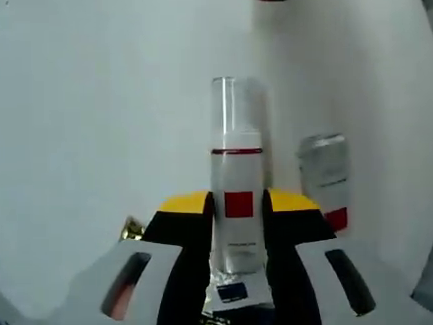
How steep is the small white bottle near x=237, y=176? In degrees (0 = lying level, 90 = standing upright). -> 14°
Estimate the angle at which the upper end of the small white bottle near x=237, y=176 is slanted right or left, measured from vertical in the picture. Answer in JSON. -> {"direction": "left", "degrees": 2}
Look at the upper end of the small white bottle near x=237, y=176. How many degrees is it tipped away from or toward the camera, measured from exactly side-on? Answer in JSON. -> {"direction": "away", "degrees": 2}
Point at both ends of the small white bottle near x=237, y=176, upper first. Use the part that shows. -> x=234, y=76 and x=239, y=273
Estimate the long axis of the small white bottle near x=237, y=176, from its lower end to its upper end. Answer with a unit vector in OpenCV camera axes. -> (-0.01, -1.00, 0.09)
